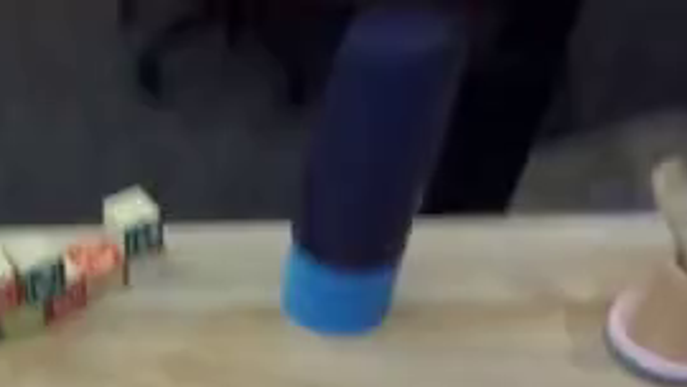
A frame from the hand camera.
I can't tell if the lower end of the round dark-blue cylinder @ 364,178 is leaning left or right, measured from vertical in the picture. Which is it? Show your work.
Ends: lower 320,331; upper 414,7
Result: left
